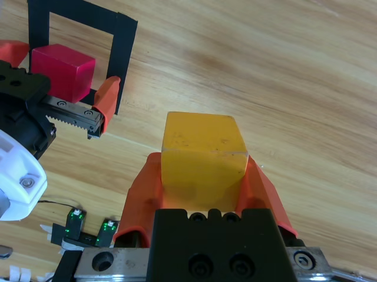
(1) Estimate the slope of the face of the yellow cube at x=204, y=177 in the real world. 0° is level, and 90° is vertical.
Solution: 4°.
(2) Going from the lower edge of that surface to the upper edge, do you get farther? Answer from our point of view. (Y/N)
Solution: N
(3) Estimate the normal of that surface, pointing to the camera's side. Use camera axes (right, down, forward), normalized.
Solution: x=0.01, y=0.48, z=-0.88
